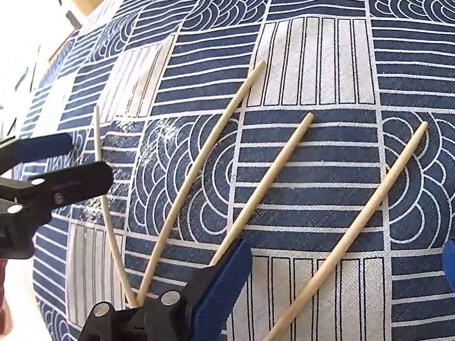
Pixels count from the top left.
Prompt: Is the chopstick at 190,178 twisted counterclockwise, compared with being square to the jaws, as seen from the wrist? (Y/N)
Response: N

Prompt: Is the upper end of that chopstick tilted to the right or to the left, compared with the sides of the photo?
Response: Right.

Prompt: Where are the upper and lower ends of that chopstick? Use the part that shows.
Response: 263,61 and 138,305

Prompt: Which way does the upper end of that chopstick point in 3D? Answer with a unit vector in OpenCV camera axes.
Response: x=0.48, y=-0.87, z=0.11

